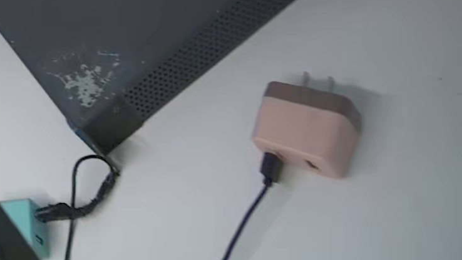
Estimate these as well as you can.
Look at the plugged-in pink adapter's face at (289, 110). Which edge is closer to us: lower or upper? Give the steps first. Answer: Normal (right, down, forward): (-0.28, -0.37, -0.89)
Result: Lower
